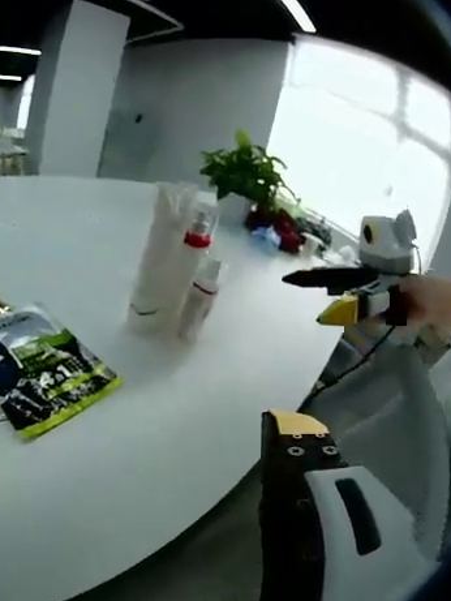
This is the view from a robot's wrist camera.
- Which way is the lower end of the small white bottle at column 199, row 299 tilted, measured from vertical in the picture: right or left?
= left
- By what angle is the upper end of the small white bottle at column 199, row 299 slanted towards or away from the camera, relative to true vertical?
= away from the camera by 3°
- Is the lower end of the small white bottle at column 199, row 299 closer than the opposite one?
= no
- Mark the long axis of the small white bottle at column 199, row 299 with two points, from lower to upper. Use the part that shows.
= column 182, row 340 and column 215, row 259
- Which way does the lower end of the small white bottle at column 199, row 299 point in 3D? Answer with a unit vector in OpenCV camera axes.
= [-0.38, 0.84, 0.38]
